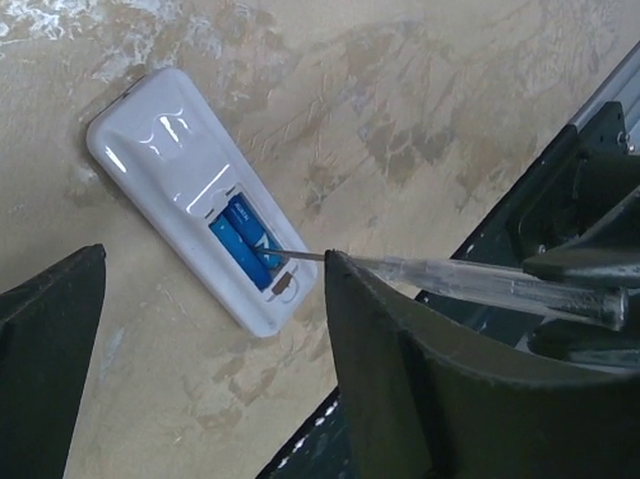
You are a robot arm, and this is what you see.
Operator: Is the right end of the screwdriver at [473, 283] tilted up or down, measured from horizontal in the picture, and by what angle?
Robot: 11 degrees down.
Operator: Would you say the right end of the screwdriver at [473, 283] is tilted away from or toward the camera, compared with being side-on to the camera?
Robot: Toward the camera.
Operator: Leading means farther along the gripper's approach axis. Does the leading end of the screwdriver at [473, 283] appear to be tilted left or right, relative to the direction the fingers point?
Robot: Left.
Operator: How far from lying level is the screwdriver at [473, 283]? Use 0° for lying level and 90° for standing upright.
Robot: 80 degrees.
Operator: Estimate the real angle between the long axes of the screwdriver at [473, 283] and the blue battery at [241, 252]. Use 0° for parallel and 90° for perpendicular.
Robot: 85 degrees.
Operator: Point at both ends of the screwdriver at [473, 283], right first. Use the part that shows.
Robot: [627, 313] and [350, 260]
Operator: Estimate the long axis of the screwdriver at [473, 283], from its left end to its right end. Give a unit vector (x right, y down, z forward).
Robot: [0.79, 0.13, -0.59]
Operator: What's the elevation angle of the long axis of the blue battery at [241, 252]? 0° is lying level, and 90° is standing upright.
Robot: 1 degree.
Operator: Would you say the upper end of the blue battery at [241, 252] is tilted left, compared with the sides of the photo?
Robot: Yes.
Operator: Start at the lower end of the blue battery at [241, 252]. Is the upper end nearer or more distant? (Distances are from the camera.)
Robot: Nearer.
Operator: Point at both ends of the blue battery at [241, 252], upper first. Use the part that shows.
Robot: [215, 219] and [268, 286]
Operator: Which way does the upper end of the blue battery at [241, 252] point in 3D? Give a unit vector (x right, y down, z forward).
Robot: [-0.45, -0.67, -0.59]
